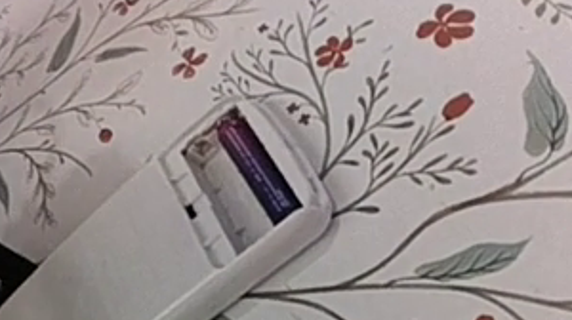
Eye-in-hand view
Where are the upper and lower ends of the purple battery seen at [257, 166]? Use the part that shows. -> [224, 116] and [288, 217]
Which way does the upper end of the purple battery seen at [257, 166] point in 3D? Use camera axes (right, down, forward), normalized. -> [-0.44, -0.67, 0.60]
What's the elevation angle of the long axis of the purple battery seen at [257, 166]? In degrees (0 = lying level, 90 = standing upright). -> 2 degrees
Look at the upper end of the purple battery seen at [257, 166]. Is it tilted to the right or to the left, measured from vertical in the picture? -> left
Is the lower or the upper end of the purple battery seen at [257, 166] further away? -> upper
